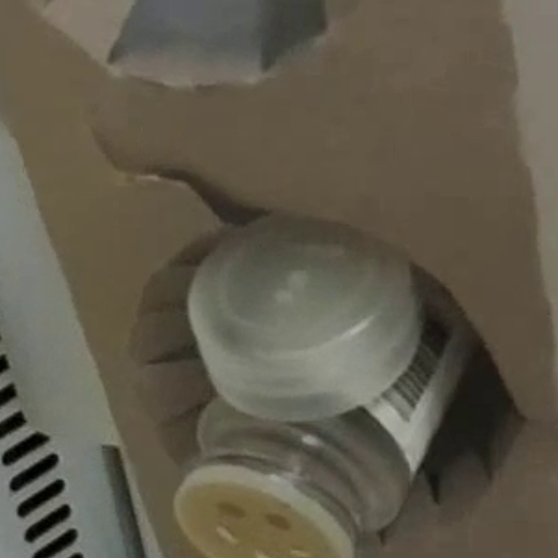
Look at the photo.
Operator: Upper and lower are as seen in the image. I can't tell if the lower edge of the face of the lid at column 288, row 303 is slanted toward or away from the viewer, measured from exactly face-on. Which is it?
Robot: Toward.
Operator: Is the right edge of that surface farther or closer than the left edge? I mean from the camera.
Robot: Closer.
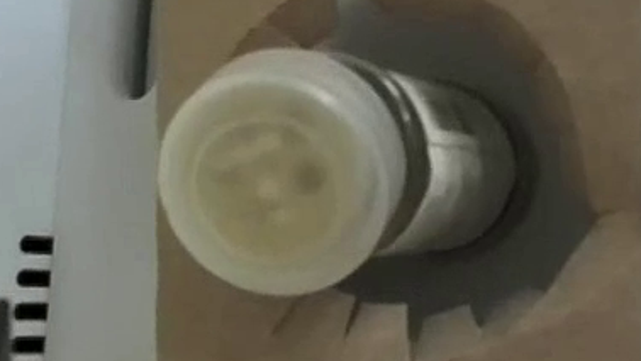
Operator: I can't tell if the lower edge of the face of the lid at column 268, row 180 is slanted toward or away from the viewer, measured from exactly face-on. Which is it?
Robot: Away.
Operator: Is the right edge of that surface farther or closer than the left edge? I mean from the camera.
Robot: Closer.
